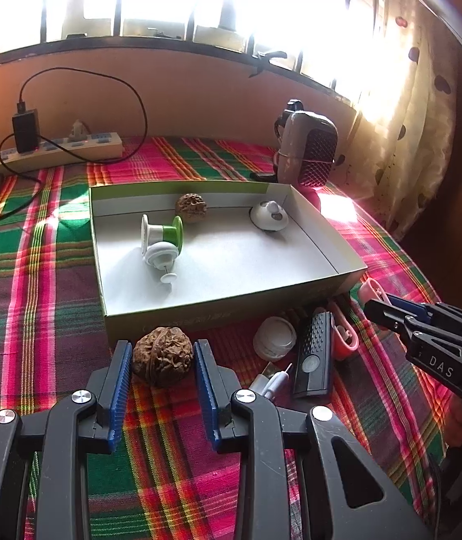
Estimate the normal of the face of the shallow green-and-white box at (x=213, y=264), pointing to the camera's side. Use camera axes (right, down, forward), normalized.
[0.29, -0.68, -0.67]
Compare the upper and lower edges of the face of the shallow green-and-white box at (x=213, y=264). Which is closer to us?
Lower
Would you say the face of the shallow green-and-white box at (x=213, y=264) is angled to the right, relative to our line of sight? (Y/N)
Y
